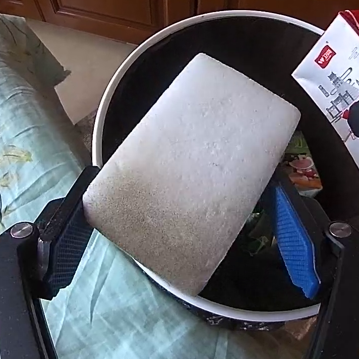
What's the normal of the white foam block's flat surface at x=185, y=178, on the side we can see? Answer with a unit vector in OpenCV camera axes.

(0.07, -0.28, -0.96)

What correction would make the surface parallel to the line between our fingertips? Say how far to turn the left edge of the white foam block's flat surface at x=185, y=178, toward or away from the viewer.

Turn it 4° away from the viewer.

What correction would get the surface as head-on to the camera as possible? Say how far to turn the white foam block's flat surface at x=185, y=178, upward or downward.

Turn it 16° downward.

